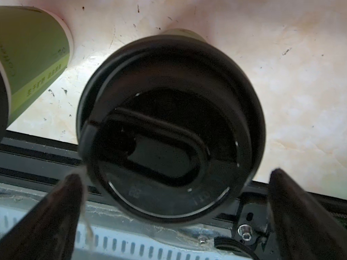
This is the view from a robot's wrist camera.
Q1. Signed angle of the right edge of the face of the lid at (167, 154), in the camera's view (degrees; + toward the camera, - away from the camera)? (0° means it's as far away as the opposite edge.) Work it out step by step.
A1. Normal (right, down, forward): x=-0.03, y=0.53, z=-0.85
Result: 4

